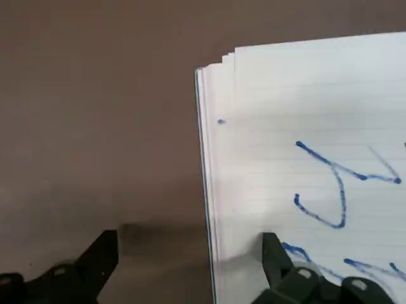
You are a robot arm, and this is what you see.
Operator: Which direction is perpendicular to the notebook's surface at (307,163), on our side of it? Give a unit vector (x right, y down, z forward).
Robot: [-0.11, 0.04, -0.99]
